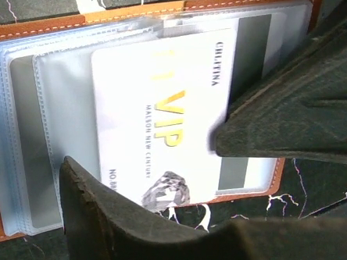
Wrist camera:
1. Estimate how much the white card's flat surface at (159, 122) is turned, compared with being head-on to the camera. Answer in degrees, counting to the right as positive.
25
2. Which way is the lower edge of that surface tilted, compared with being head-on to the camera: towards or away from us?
Away
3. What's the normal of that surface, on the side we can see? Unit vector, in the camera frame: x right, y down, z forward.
(0.41, 0.42, -0.81)
